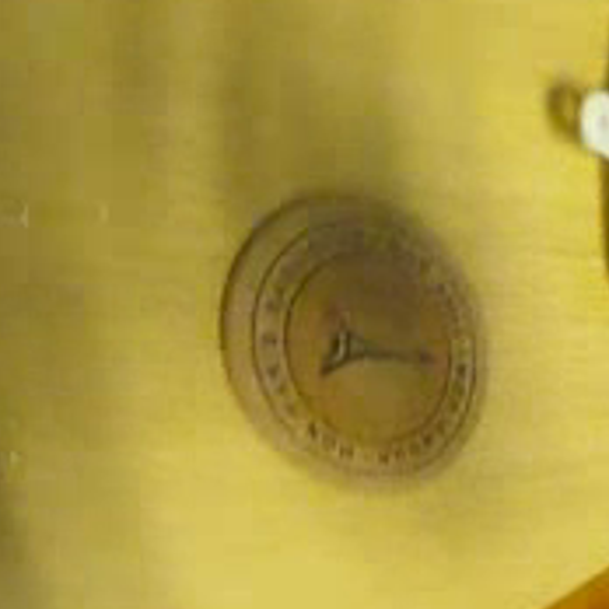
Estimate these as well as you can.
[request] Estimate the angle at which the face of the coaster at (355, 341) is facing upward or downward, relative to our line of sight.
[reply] 1 deg up
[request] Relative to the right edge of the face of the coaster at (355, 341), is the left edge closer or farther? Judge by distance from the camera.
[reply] closer
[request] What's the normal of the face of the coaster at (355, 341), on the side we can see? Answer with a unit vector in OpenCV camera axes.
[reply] x=0.52, y=-0.02, z=-0.85
